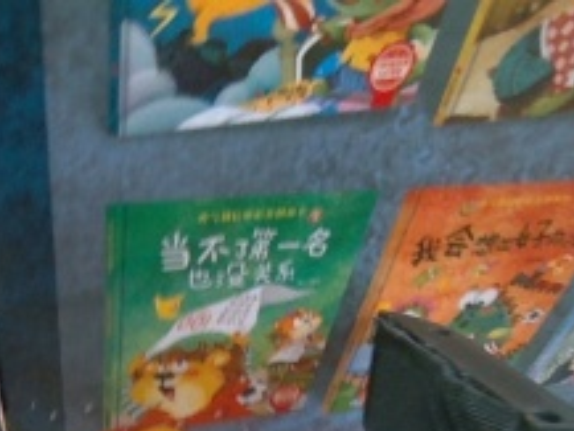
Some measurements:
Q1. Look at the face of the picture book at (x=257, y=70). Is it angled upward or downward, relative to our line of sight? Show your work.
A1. Normal (right, down, forward): x=0.36, y=0.47, z=-0.80
Result: downward

